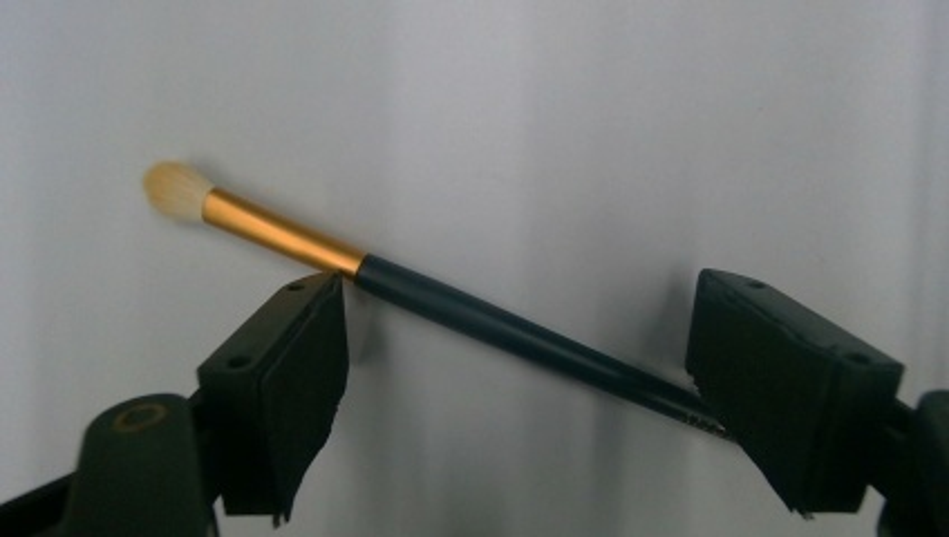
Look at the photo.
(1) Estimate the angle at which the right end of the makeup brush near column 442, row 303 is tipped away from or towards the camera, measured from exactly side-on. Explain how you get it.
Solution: Ends: right column 730, row 426; left column 145, row 176
Axis, left to right (right, down, forward): [0.92, 0.39, 0.01]
Result: Towards the camera by 2 deg.
